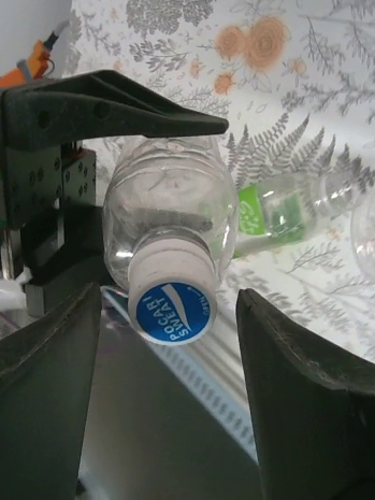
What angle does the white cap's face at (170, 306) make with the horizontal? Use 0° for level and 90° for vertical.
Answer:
45°
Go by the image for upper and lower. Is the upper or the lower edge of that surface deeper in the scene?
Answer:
the lower edge
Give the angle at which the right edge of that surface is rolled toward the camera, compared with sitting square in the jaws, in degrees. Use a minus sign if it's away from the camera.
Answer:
4
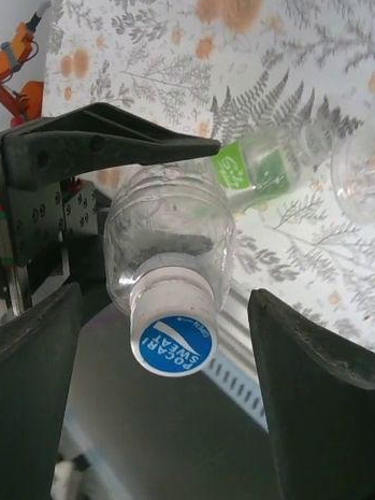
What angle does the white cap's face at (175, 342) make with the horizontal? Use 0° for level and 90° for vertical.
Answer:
50°
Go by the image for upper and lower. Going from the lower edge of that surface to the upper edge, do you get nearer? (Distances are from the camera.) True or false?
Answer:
true
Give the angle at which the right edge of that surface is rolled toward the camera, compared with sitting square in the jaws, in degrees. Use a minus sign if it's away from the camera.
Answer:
-2
